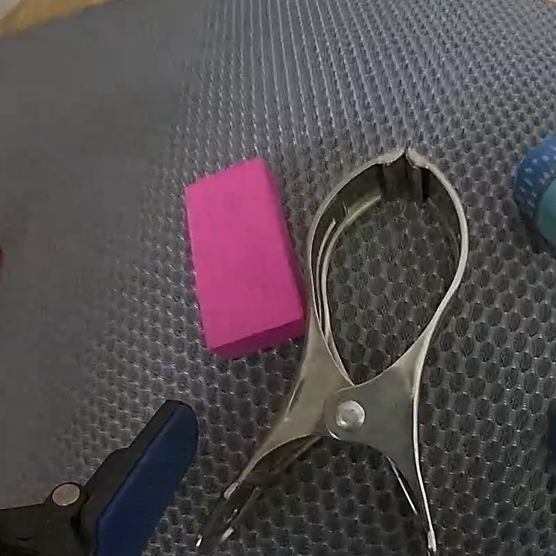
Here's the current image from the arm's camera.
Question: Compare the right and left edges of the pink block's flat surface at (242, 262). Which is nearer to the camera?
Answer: The right edge.

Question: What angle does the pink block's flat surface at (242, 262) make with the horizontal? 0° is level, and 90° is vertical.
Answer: 2°.

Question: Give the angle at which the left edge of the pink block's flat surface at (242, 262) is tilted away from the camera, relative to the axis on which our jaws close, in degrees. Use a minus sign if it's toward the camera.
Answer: 5

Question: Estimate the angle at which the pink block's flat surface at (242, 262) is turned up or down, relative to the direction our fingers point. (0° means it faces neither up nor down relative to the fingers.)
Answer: 36° up.

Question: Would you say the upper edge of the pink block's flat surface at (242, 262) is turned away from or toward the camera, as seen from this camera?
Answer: Away from the camera.

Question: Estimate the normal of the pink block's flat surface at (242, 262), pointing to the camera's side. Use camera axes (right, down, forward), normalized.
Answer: (-0.27, -0.36, -0.89)

